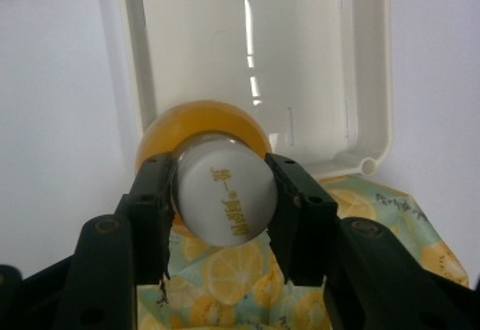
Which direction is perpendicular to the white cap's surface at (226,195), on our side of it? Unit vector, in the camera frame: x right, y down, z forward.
[0.23, 0.09, -0.97]
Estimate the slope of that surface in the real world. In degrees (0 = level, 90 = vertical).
5 degrees
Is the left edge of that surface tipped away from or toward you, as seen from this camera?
toward
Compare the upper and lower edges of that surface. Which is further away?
lower
